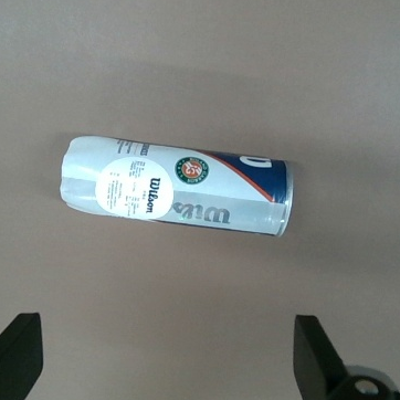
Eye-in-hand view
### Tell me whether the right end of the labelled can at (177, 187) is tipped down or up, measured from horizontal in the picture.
Down

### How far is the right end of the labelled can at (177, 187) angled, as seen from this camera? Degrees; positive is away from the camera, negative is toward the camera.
0

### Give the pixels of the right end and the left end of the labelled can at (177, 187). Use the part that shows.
(291, 205) and (61, 169)

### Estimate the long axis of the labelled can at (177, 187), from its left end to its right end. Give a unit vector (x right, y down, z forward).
[0.99, 0.16, 0.05]

